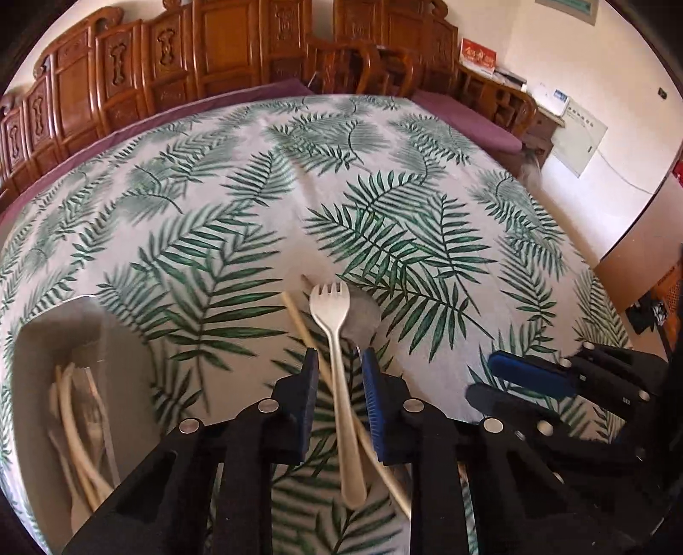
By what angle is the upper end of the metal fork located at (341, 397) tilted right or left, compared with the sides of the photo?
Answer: 7° left
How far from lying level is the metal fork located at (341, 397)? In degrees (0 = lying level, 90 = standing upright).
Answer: 11°
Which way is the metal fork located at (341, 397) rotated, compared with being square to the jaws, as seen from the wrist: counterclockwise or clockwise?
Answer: counterclockwise
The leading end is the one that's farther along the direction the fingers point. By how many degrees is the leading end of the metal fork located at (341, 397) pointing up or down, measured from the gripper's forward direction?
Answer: 54° up
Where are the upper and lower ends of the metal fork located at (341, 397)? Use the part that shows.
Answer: (327, 283) and (356, 509)
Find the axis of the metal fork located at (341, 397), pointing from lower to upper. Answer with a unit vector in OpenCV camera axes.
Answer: [-0.12, -0.91, 0.39]
